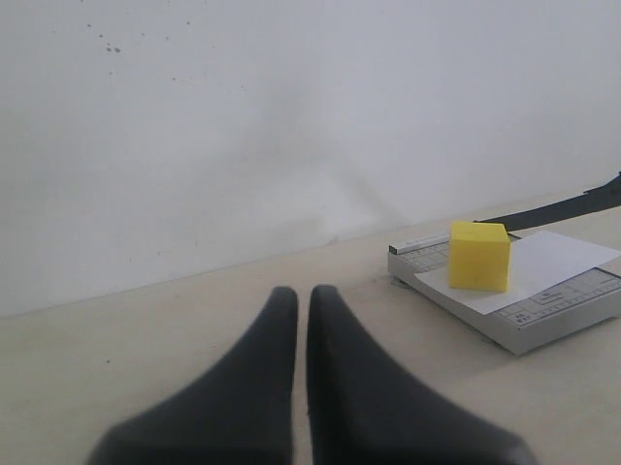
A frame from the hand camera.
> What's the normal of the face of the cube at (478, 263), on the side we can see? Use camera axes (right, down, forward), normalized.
(-0.36, 0.37, -0.85)
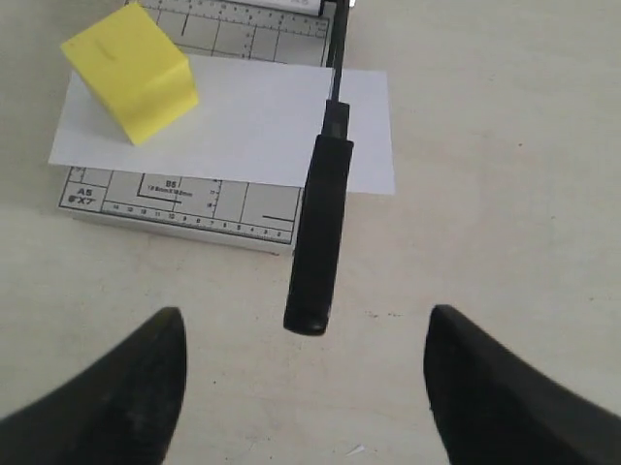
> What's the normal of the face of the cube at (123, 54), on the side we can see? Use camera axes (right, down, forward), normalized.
(0.08, -0.26, -0.96)
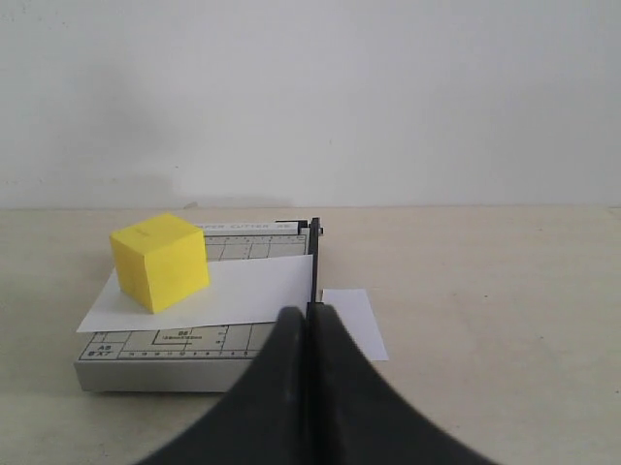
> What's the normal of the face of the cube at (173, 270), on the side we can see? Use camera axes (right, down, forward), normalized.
(0.75, 0.32, -0.58)
